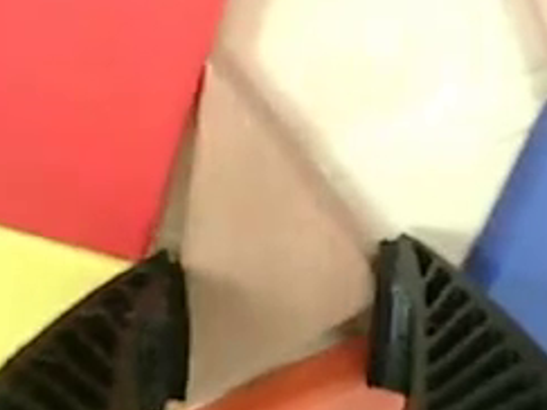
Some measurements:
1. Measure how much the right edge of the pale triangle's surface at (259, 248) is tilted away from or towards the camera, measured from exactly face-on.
1° towards
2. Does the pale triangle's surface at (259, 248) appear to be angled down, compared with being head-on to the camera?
yes
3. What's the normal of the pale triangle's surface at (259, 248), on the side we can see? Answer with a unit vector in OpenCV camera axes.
x=0.00, y=0.50, z=-0.87
